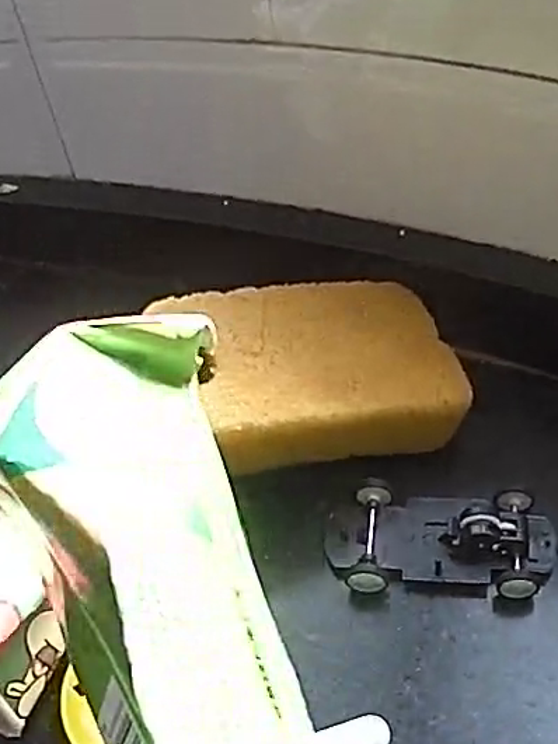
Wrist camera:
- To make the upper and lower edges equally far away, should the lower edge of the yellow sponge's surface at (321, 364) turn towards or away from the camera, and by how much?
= turn it away from the camera by 42 degrees
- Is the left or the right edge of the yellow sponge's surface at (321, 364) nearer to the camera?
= left
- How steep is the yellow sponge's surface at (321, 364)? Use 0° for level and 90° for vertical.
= 20 degrees
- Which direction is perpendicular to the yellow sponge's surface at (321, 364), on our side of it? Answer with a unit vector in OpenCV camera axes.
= (0.21, -0.64, -0.74)
